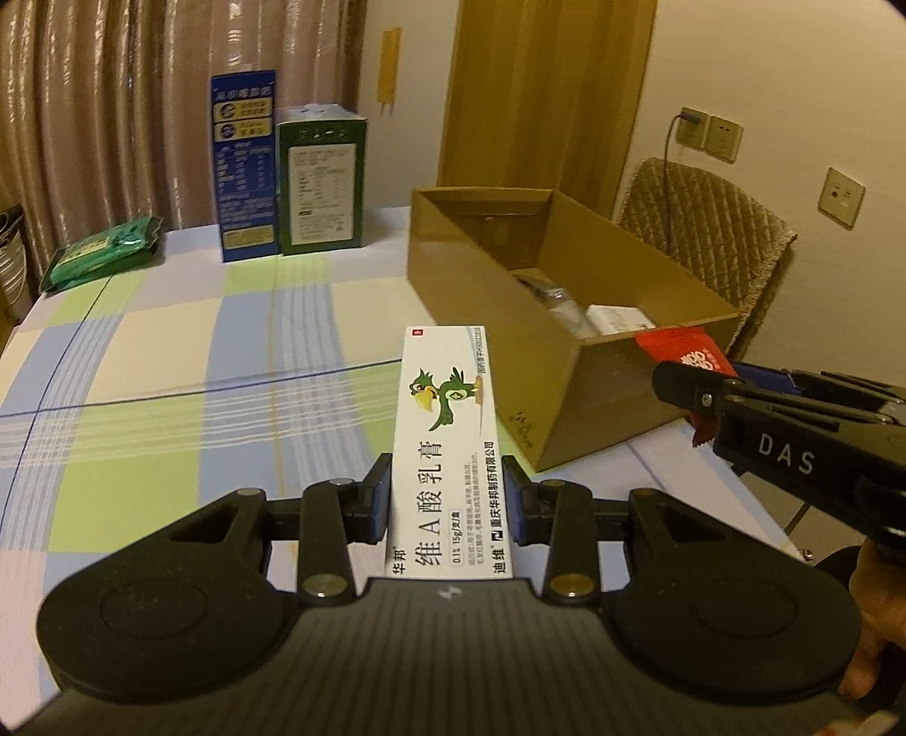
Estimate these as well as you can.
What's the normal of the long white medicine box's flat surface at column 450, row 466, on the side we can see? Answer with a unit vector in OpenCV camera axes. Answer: [0.01, -0.73, -0.68]
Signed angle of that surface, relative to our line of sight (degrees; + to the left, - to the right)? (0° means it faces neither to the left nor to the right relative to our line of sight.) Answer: 0
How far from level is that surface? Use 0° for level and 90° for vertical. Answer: 8°
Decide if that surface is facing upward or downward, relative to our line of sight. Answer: upward
